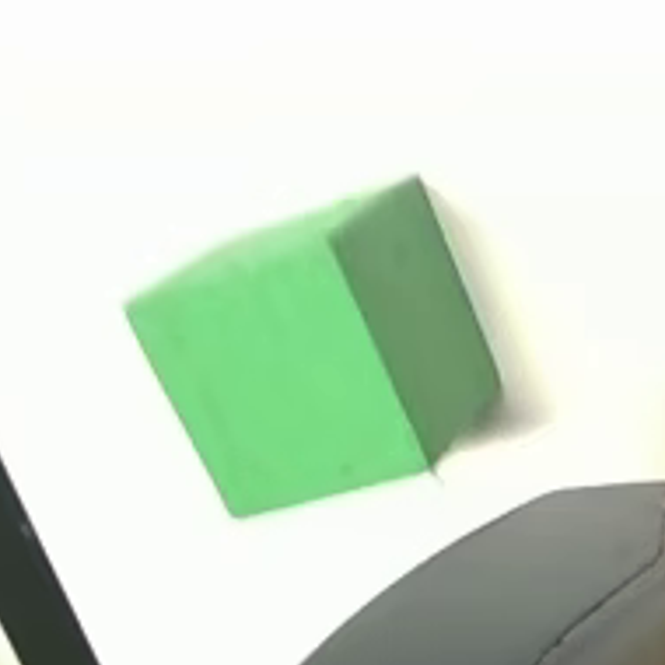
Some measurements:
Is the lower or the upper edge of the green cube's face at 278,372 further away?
lower
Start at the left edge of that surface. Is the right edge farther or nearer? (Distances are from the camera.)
nearer
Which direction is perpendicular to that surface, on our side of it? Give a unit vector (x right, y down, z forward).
(-0.36, 0.33, -0.87)
